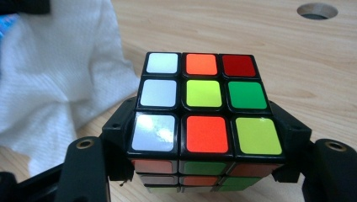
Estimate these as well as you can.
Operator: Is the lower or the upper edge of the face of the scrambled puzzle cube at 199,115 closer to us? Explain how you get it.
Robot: Normal (right, down, forward): [0.00, -0.57, -0.82]
Result: The lower edge.
